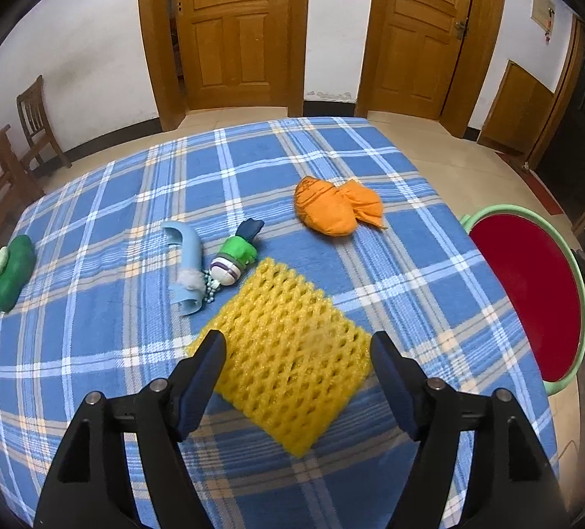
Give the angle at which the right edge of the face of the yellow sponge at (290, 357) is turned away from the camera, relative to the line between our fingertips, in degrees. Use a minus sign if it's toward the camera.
1
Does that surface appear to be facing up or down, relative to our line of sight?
up
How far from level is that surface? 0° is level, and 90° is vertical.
3 degrees
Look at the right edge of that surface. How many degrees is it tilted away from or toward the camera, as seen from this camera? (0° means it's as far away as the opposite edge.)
0 degrees
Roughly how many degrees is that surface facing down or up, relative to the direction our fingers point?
45 degrees up
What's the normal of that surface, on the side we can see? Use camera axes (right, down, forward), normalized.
(0.00, -0.51, -0.86)
